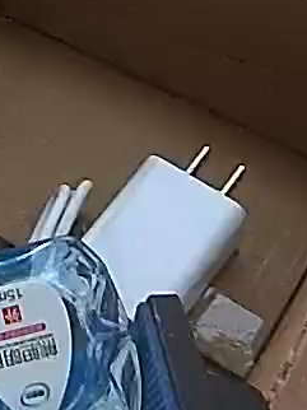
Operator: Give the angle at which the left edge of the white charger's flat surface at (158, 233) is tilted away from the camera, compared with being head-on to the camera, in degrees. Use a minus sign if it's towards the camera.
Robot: 0
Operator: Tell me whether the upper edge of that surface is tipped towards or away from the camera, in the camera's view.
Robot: Away from the camera
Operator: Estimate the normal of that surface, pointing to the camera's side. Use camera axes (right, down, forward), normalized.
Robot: [-0.01, -0.47, -0.88]
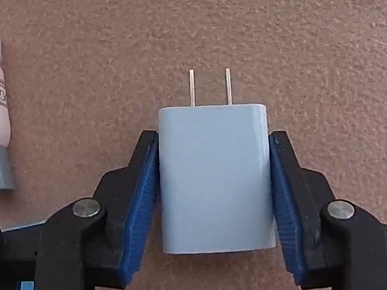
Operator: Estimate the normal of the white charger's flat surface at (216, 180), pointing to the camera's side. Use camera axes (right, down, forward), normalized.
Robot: [-0.04, -0.11, -0.99]
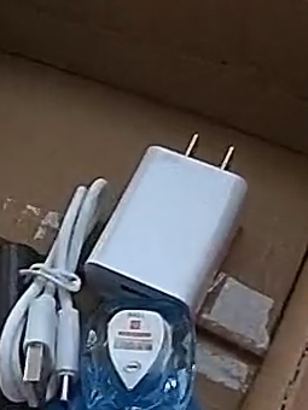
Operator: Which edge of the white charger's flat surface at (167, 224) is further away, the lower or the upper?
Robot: The upper edge
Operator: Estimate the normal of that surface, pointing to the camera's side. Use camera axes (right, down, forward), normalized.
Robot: [0.00, -0.54, -0.84]
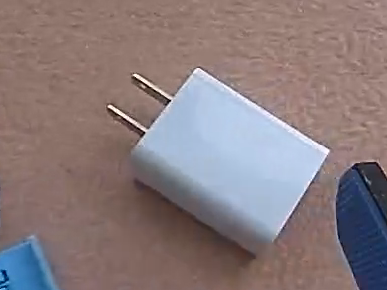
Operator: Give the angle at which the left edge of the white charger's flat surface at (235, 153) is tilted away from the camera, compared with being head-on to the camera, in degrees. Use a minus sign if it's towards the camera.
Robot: -7
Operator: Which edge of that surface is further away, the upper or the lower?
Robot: The upper edge
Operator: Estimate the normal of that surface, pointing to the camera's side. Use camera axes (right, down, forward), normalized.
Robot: [0.06, -0.33, -0.94]
